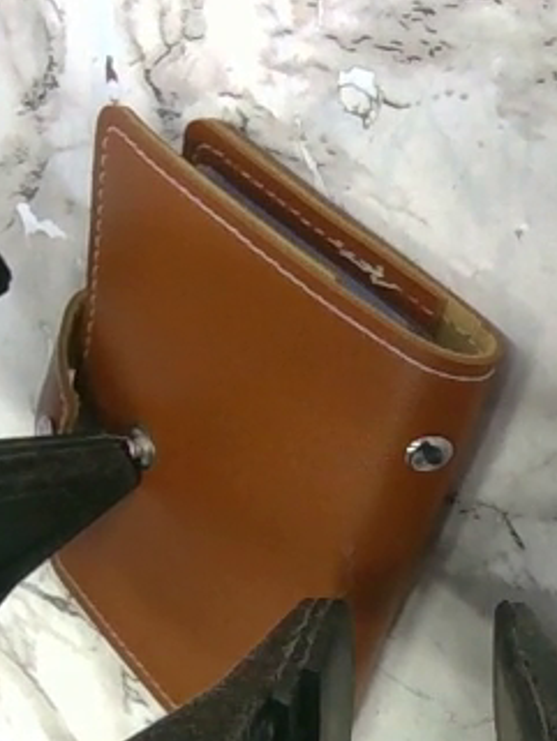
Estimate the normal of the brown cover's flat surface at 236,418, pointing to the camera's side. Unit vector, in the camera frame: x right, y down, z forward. [-0.73, 0.22, -0.65]
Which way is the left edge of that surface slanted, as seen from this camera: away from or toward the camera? Away from the camera.
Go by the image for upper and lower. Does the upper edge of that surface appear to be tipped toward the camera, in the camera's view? Yes.
